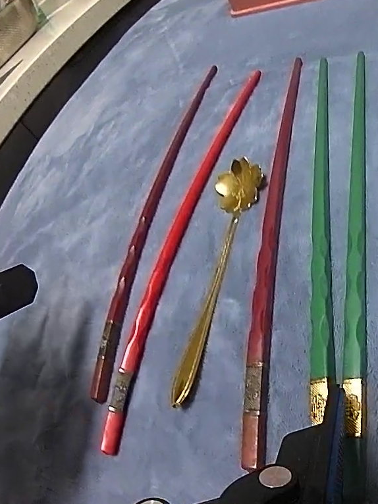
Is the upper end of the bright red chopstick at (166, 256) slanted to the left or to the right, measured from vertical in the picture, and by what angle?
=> Right by 22°.
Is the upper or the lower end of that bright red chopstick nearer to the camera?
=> Lower.
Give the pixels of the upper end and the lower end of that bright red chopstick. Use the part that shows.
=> (259, 71) and (107, 454)
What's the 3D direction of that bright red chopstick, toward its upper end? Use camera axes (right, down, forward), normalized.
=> x=0.34, y=-0.86, z=0.37
